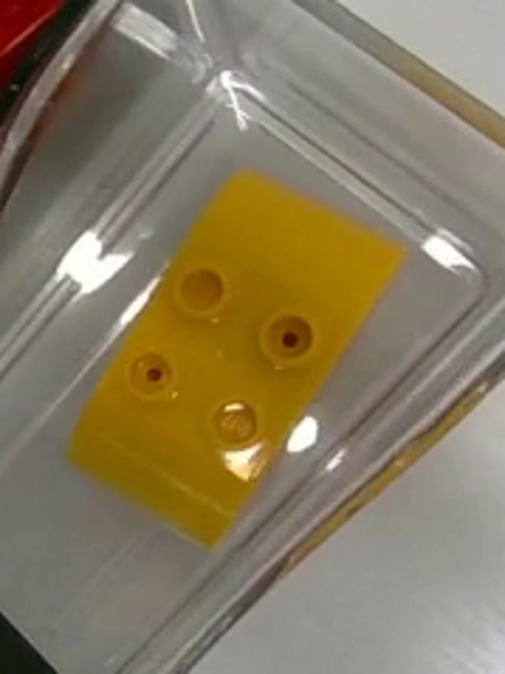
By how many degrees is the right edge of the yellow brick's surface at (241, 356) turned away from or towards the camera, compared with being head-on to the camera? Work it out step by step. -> Normal (right, down, forward): x=-0.08, y=-0.10, z=-0.99
Result: towards by 5 degrees
